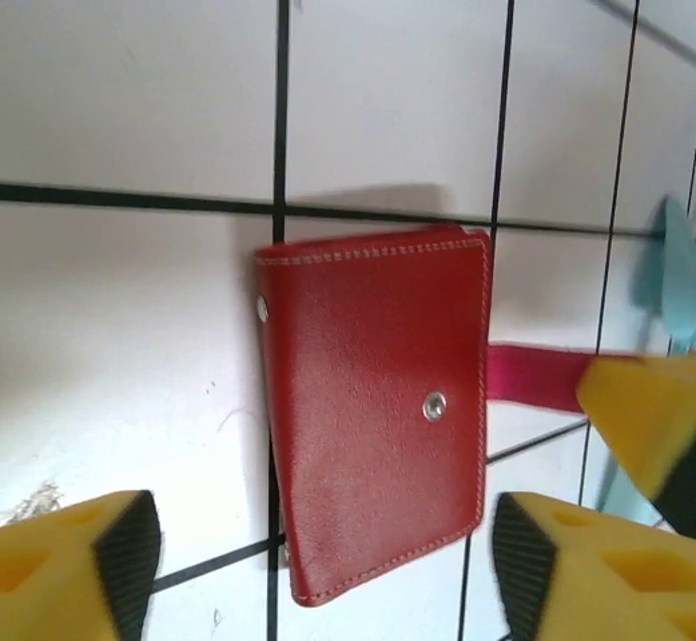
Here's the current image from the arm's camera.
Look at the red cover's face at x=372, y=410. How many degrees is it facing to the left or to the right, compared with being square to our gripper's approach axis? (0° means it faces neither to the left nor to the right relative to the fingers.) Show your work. Normal (right, down, forward): x=0.53, y=0.18, z=-0.83
Fingers: x=-0.04, y=-0.44, z=0.90
Result: Right by 30 degrees
